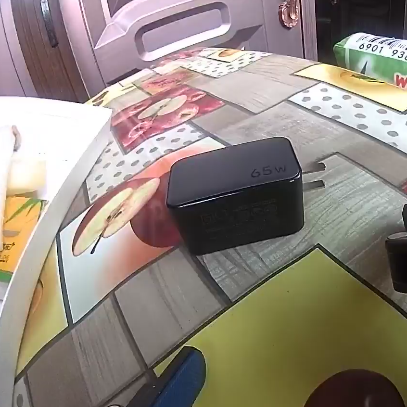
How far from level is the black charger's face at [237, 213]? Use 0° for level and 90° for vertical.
89°.
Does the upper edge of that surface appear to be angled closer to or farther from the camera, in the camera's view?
Closer.
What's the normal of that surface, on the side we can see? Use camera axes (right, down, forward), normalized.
(0.02, 0.63, -0.77)
